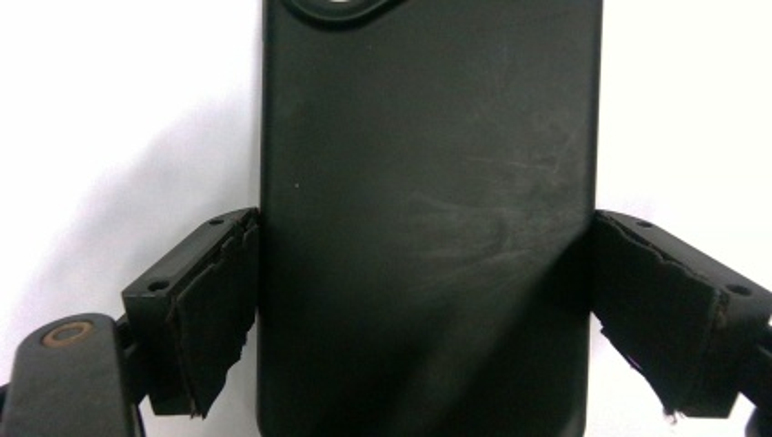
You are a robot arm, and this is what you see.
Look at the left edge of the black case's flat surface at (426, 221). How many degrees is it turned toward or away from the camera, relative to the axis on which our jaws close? 1° away from the camera
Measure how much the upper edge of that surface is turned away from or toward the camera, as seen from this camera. 2° toward the camera
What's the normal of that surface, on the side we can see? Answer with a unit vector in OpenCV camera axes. [-0.01, 0.04, -1.00]
